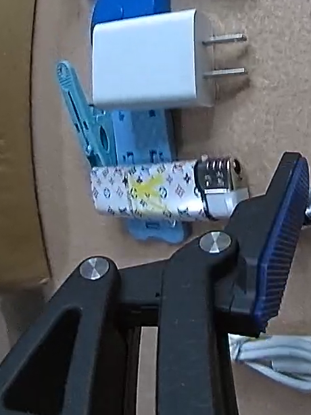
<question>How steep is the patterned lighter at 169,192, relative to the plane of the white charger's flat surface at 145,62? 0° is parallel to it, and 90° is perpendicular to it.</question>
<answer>15°.</answer>
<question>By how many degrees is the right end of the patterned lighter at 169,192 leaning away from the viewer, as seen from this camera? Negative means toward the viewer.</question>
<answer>-43</answer>
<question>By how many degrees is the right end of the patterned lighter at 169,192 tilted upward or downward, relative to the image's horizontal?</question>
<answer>5° up.</answer>
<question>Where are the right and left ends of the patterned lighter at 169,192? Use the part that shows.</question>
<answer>247,184 and 91,197</answer>
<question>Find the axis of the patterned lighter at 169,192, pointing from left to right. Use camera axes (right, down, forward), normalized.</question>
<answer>x=0.73, y=-0.06, z=-0.68</answer>
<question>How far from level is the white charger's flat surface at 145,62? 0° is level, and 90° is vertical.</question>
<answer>21°.</answer>
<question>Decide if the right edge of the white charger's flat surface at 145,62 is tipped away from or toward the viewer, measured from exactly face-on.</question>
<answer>Toward.</answer>
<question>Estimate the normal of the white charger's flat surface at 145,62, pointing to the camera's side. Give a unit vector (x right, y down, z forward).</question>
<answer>x=-0.45, y=0.21, z=-0.87</answer>
